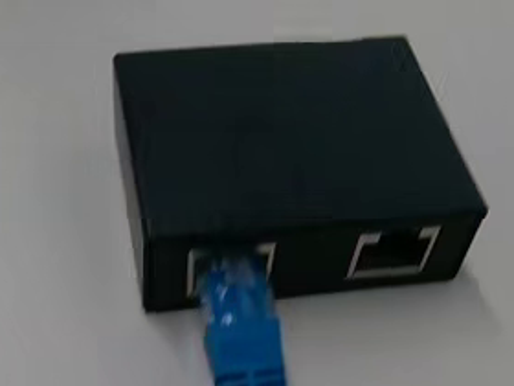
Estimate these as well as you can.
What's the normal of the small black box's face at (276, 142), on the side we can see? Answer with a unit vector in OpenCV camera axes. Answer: (0.11, -0.70, -0.70)
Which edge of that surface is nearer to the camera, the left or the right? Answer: The left edge
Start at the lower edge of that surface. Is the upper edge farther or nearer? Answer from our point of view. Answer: Farther
